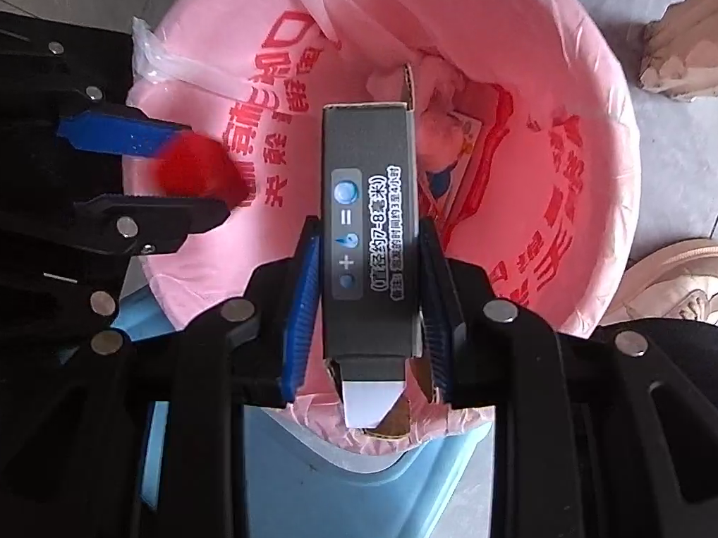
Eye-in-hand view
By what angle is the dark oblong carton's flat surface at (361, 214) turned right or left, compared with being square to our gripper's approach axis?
Left by 2°
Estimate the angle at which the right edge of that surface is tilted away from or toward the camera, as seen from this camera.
Toward by 2°
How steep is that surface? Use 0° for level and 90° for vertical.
22°
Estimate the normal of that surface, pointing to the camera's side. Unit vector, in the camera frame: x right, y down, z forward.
[-0.04, 0.04, -1.00]
